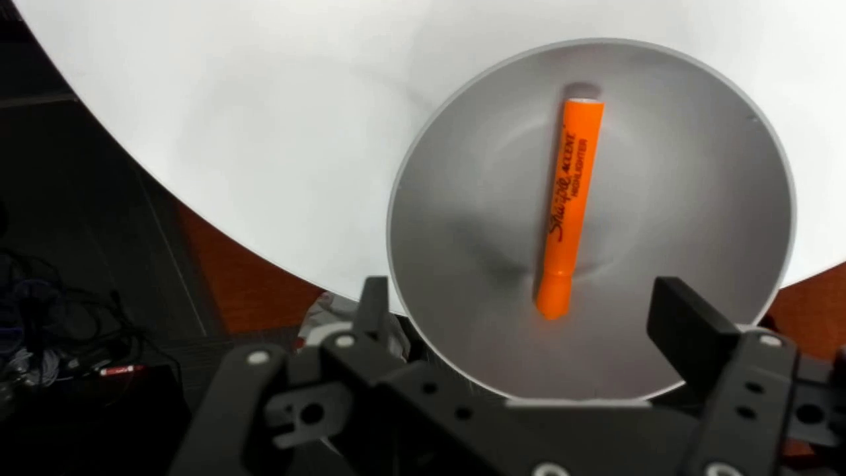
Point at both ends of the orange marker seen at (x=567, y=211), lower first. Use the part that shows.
(x=550, y=319) and (x=584, y=98)
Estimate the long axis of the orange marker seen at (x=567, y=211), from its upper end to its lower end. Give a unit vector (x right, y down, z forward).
[-0.03, 0.92, 0.40]
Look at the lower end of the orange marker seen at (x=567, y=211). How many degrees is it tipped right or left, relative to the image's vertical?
left by 9 degrees
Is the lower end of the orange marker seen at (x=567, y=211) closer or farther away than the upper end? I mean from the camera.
farther away
